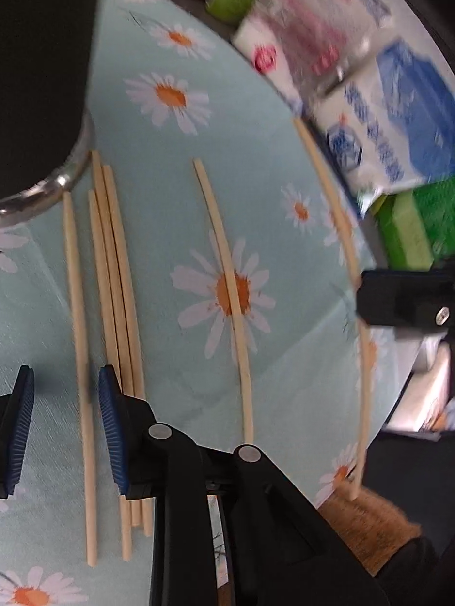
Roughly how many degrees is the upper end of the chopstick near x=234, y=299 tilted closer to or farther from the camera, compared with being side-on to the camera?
farther from the camera by 2 degrees
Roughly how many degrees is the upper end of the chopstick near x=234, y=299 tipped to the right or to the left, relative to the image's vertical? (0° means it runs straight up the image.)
to the left by 10 degrees
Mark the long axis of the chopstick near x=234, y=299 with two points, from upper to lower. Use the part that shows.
x=196, y=158 and x=247, y=444
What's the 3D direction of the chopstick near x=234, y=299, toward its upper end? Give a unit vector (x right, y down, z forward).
[-0.19, -0.98, 0.03]
